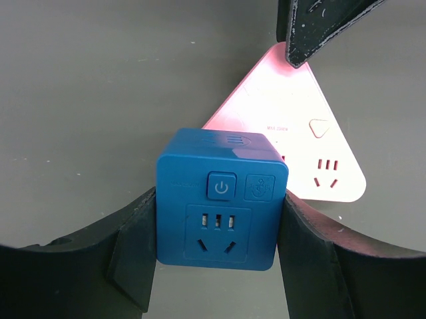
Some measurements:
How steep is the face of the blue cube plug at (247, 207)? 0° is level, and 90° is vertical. 18 deg
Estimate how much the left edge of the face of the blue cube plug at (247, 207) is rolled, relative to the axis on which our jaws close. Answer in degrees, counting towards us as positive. 0
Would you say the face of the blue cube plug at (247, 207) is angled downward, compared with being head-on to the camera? yes
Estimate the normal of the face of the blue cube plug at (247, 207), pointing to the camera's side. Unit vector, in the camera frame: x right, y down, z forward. [-0.04, 0.21, -0.98]
